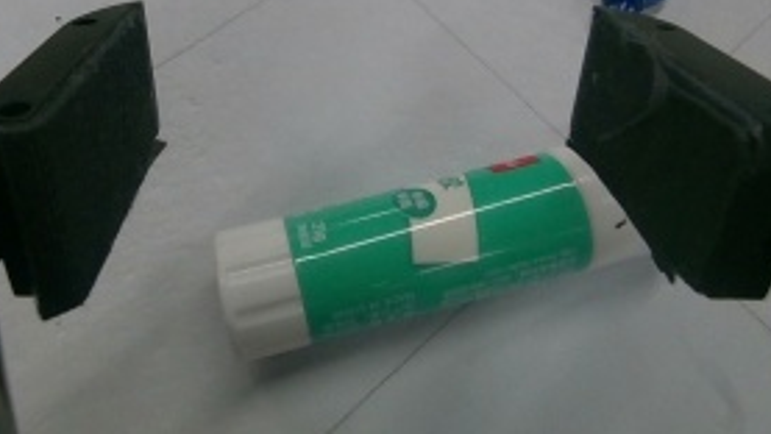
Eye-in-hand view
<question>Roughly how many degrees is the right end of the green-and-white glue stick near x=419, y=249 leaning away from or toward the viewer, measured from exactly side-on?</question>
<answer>13 degrees away</answer>
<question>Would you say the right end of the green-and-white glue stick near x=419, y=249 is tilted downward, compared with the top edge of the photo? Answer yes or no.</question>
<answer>no</answer>
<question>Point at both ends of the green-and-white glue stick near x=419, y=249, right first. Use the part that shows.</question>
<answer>x=625, y=191 and x=222, y=303</answer>
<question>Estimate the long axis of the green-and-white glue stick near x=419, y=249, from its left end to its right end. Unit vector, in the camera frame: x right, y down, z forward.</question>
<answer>(0.95, -0.26, 0.16)</answer>
